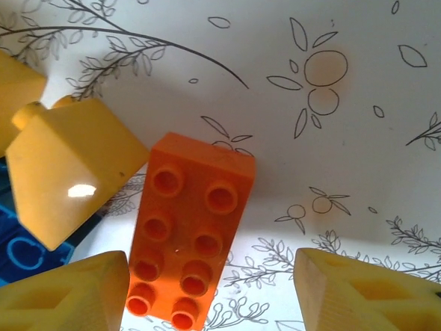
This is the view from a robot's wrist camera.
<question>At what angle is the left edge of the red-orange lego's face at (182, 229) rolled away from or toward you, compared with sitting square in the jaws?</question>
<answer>8 degrees away</answer>
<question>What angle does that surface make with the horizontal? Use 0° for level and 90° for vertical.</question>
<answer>2 degrees</answer>
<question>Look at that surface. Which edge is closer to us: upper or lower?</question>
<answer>Upper</answer>
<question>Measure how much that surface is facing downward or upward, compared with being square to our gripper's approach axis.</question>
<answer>5 degrees up</answer>
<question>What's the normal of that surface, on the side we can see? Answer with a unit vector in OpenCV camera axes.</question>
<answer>x=-0.09, y=0.38, z=-0.92</answer>
